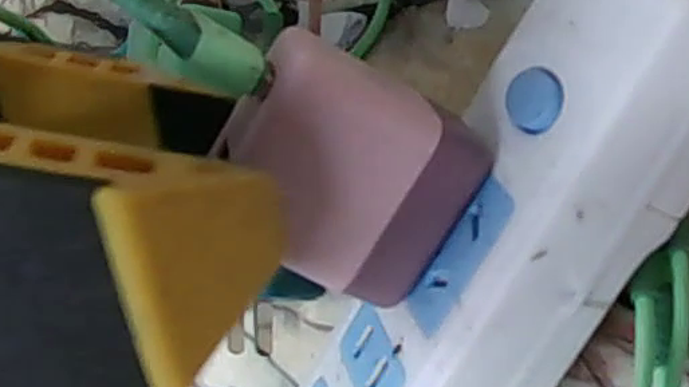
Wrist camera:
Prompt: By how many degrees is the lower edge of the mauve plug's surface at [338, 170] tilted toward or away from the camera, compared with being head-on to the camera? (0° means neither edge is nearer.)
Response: 17° away.

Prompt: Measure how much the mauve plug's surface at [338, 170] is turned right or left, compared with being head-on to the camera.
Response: 6° left.

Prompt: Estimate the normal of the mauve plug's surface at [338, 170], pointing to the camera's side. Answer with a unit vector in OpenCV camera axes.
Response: (-0.10, 0.32, -0.94)

